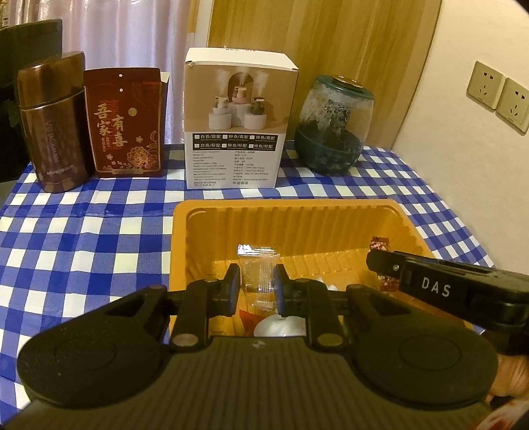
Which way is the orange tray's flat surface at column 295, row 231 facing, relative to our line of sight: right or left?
Right
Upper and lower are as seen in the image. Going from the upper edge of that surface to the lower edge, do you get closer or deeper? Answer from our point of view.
Deeper
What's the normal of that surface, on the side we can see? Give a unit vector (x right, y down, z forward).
[0.23, 0.49, -0.84]
